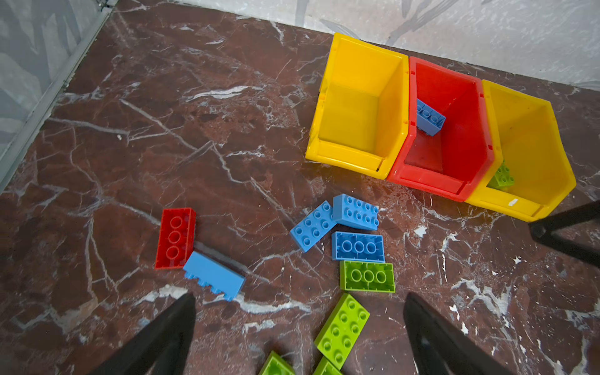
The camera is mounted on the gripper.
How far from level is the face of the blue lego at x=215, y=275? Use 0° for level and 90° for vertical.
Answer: 0 deg.
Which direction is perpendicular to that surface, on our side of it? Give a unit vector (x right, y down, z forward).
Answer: x=0.15, y=-0.36, z=-0.92
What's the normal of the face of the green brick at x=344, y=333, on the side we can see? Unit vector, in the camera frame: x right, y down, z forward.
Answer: x=0.14, y=-0.37, z=-0.92
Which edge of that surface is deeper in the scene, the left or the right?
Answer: The right edge.
